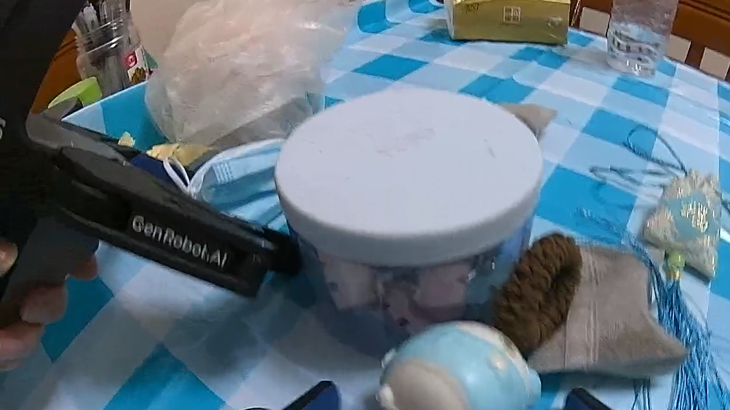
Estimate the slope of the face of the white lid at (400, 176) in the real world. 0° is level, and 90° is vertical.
1 deg

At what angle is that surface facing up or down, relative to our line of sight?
up by 53 deg

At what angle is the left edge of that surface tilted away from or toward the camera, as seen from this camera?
away by 5 deg

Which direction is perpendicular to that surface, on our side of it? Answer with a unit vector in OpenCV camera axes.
(-0.11, -0.76, -0.64)

